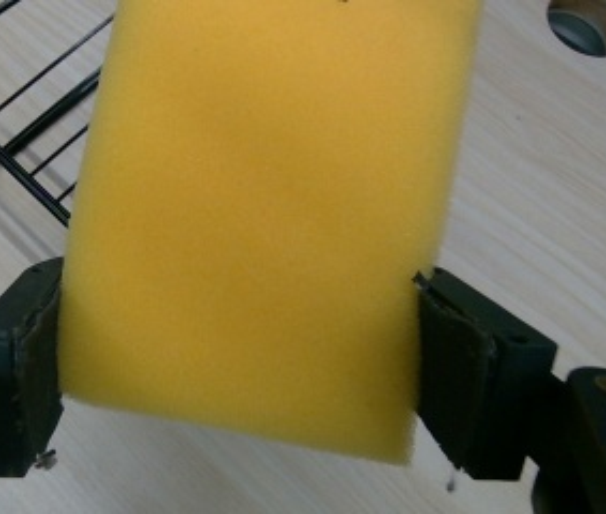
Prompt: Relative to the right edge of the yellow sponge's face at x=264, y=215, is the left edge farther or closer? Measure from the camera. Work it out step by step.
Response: Normal (right, down, forward): x=0.23, y=-0.03, z=-0.97
Result: Closer

